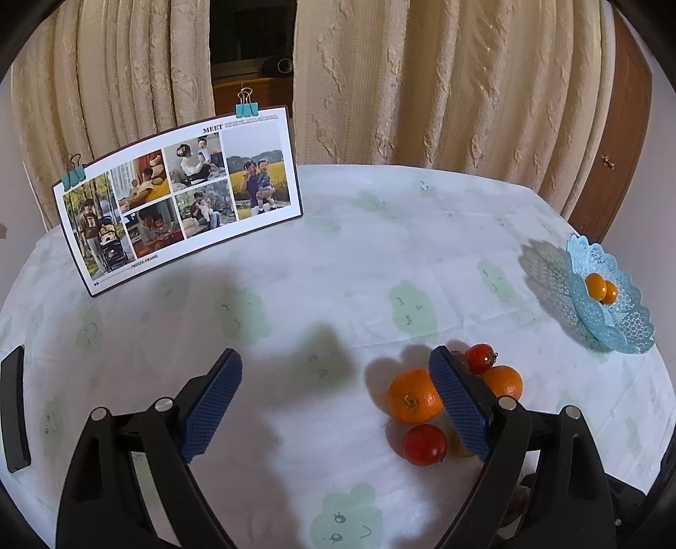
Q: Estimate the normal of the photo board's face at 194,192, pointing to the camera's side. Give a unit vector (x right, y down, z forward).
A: [0.53, 0.38, -0.76]
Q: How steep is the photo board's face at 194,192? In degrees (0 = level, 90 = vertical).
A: 72°
